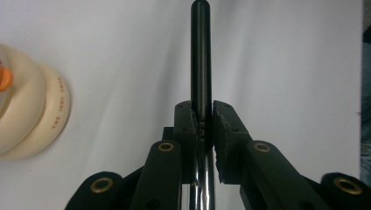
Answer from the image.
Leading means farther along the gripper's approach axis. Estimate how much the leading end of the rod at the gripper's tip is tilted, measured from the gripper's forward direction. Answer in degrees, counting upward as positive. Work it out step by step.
Ends: upper column 199, row 0; lower column 206, row 209
Axis, lower to upper (right, down, forward): [-0.02, -0.99, 0.12]
Fingers: [0.00, -0.30, 0.95]
Result: 66
